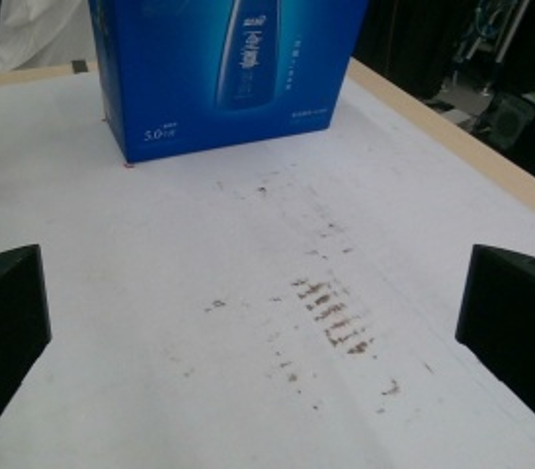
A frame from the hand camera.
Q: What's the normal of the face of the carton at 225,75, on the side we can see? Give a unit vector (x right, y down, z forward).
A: x=0.44, y=0.66, z=-0.61
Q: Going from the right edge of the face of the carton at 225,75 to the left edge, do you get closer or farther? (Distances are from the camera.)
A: closer
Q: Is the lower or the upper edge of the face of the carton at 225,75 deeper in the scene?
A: lower
